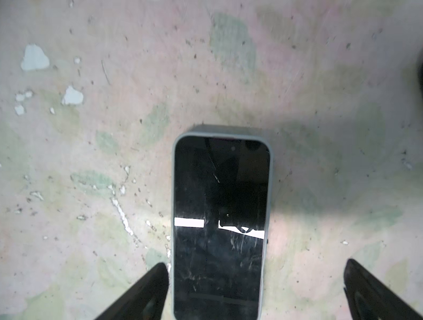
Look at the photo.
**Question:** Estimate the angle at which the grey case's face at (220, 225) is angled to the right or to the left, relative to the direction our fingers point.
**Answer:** 0 degrees.

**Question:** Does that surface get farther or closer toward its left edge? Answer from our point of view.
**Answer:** Farther.

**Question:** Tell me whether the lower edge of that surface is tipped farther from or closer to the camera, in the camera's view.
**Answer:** Farther.

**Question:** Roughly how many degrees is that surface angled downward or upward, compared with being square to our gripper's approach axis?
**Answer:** Up by 18 degrees.

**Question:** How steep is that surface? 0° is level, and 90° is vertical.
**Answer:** 1 degree.

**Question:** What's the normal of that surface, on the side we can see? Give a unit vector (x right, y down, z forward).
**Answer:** (-0.21, 0.11, -0.97)

